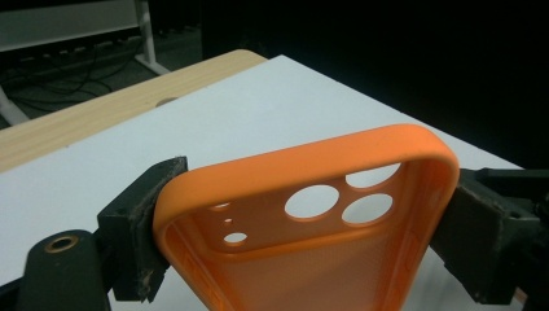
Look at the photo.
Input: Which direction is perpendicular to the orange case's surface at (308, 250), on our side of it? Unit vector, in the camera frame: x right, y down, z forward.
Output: x=0.10, y=0.56, z=-0.82
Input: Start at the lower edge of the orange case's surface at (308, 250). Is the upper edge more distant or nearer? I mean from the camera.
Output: nearer
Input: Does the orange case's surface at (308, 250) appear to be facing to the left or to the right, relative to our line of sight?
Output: right
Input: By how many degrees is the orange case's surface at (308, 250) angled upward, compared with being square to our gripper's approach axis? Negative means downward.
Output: -17
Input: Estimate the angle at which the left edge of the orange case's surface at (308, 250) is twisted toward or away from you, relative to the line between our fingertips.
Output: 6 deg toward
